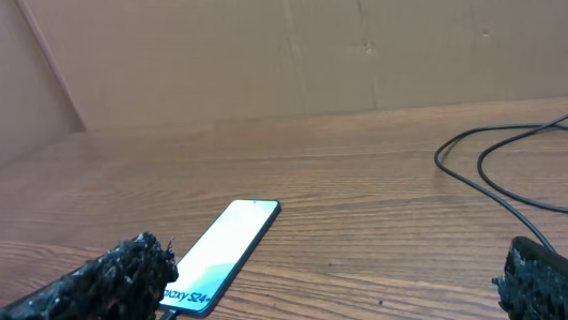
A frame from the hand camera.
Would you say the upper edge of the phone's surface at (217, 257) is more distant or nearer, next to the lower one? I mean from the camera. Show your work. Normal (right, down, forward): (-0.29, -0.84, -0.45)
Result: More distant.
